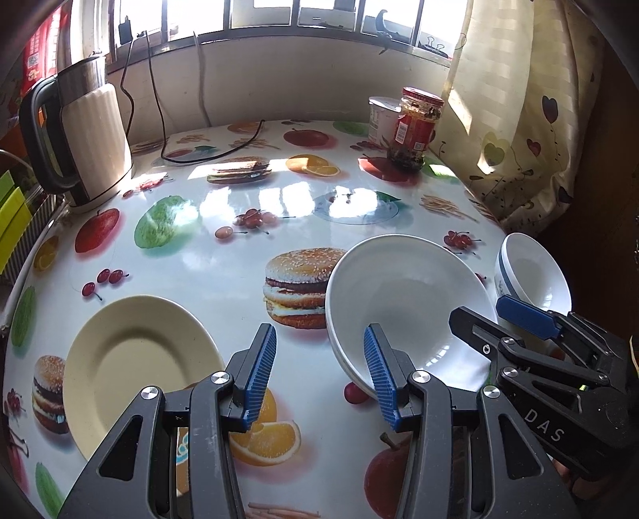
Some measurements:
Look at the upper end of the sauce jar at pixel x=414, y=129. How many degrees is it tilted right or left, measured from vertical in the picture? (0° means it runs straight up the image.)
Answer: Right by 16°
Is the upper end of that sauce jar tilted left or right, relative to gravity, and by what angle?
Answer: Left by 1°
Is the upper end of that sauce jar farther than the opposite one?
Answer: No
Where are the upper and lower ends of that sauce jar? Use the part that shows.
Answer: x=424, y=91 and x=402, y=167
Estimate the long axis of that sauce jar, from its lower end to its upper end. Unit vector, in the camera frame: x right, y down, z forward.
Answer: (0.09, -0.65, -0.75)
